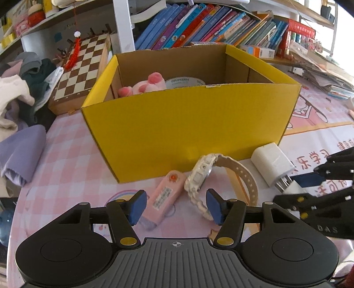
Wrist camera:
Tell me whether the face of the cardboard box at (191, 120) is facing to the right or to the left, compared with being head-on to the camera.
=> Right
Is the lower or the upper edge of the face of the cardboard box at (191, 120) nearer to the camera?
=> Upper
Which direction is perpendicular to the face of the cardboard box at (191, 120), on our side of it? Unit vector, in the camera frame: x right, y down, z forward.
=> x=0.18, y=0.68, z=-0.71
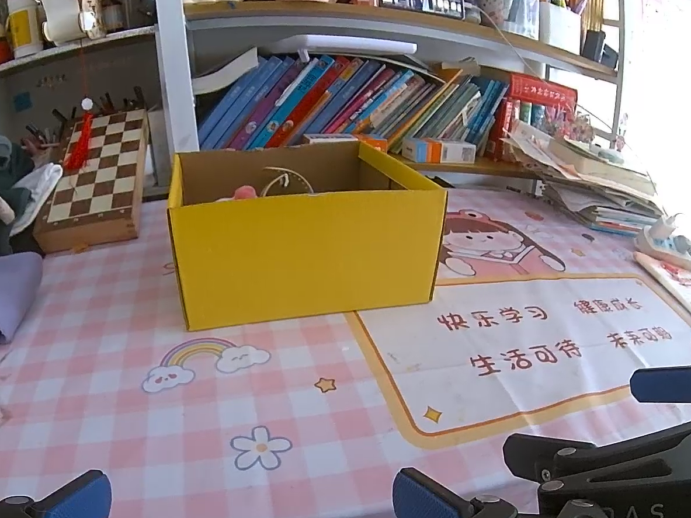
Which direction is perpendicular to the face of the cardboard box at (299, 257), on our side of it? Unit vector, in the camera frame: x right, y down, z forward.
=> x=0.30, y=0.45, z=-0.84
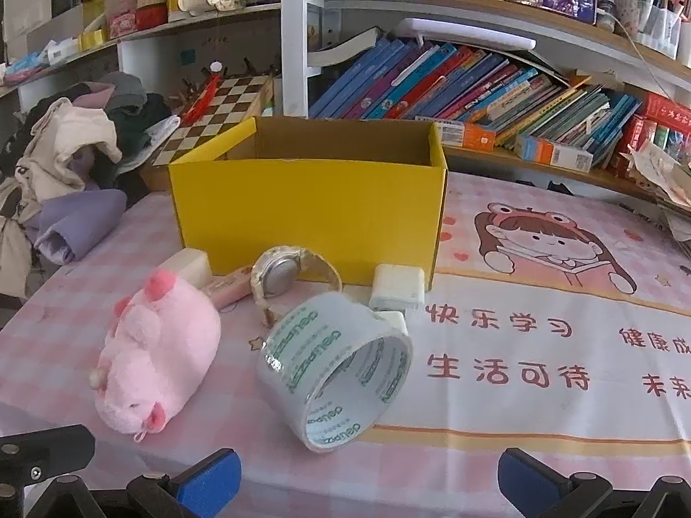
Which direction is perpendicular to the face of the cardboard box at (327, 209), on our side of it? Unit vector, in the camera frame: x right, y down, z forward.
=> x=-0.14, y=0.51, z=-0.85
